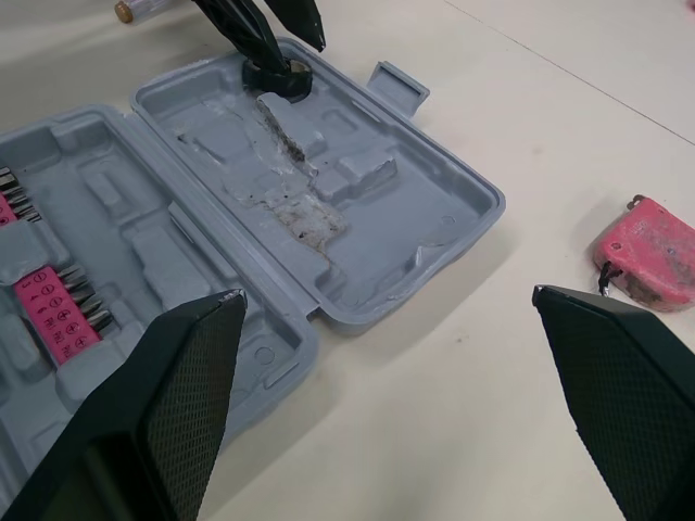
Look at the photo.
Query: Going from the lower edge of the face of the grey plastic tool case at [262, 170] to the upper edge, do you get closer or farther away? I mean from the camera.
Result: farther away
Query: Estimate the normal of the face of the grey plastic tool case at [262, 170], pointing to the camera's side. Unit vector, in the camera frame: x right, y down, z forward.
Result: x=0.08, y=-0.58, z=-0.81
